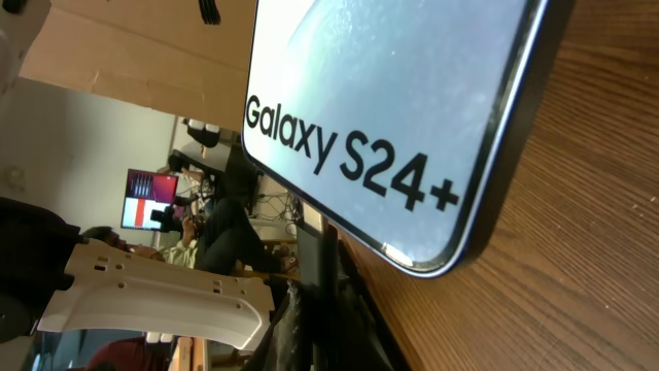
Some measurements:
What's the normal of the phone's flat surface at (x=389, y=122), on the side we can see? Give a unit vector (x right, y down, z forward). [-0.77, 0.01, -0.64]
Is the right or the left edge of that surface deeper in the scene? The left edge
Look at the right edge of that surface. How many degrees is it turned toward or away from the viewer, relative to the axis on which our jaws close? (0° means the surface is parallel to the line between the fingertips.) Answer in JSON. {"direction": "toward", "degrees": 50}
